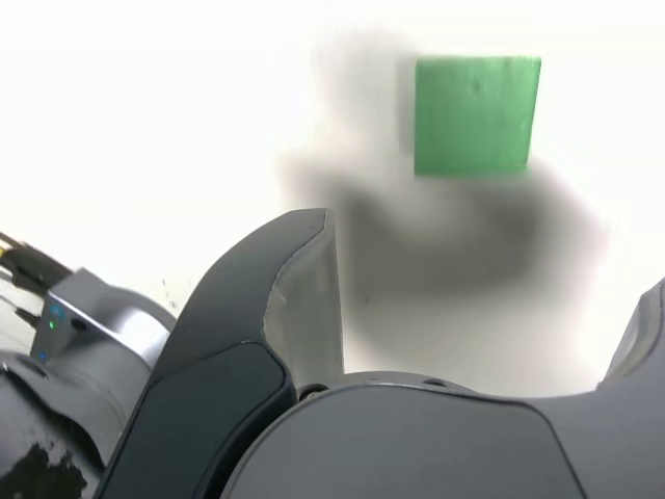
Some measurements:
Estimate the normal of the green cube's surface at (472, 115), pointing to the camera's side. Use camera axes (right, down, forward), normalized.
x=-0.21, y=0.49, z=-0.85
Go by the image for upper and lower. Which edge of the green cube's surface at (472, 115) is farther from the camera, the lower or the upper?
lower
